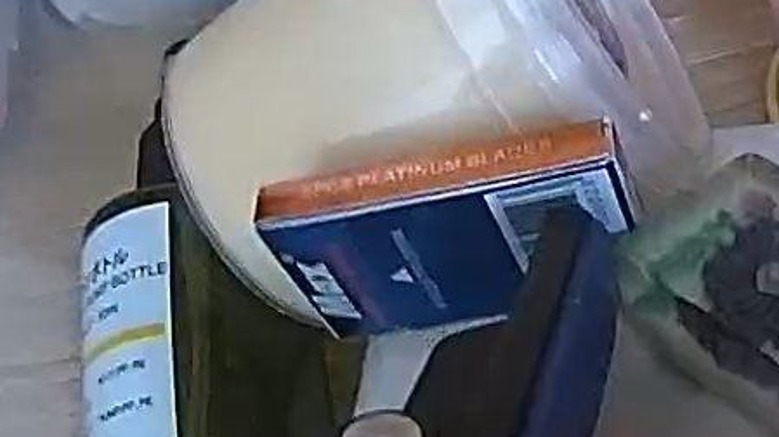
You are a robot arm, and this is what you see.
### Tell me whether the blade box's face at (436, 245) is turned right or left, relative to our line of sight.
Left.

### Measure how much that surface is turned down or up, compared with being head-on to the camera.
41° down.

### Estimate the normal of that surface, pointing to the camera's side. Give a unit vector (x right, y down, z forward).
(-0.16, 0.63, -0.76)

